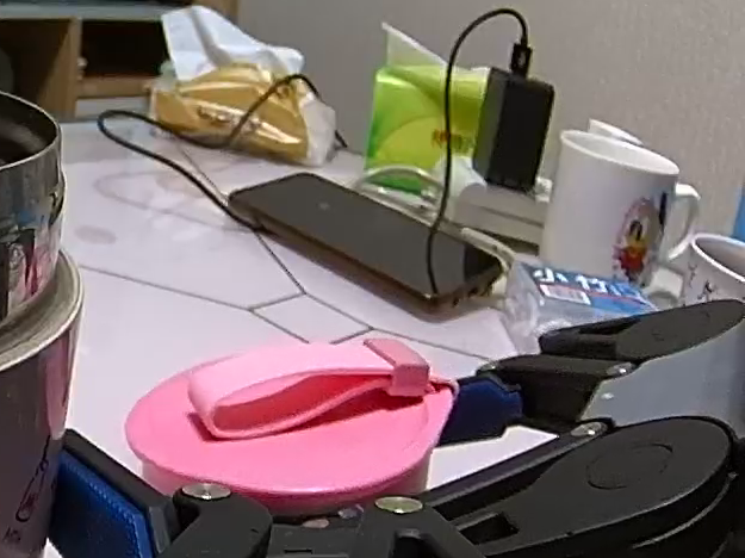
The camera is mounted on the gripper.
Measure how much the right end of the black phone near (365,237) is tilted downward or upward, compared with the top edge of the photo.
23 degrees downward
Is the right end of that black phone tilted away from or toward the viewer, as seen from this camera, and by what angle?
32 degrees toward the viewer
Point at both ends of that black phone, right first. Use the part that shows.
(493,295) and (234,182)
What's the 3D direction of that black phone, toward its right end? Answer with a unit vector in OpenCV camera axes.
(0.80, 0.35, -0.49)
